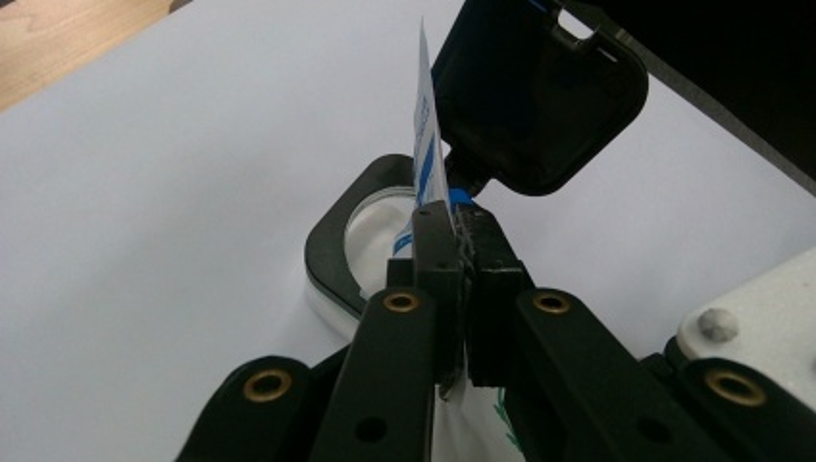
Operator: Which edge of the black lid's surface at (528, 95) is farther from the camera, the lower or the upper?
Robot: lower
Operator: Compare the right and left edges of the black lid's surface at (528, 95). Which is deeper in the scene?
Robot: left
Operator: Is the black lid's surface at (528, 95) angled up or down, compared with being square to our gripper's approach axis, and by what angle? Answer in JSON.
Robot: {"direction": "down", "degrees": 24}
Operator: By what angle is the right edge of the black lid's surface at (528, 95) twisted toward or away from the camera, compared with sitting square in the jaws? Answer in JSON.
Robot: {"direction": "toward", "degrees": 29}
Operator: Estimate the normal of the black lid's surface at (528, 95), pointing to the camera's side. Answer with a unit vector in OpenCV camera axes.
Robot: [-0.48, 0.58, -0.65]
